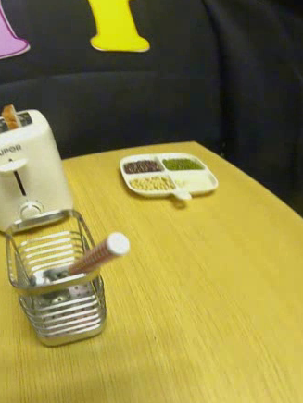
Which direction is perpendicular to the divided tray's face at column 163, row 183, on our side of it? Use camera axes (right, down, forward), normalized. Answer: x=0.01, y=-0.81, z=-0.59
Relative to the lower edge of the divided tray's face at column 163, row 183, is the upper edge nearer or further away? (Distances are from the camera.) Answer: Further away
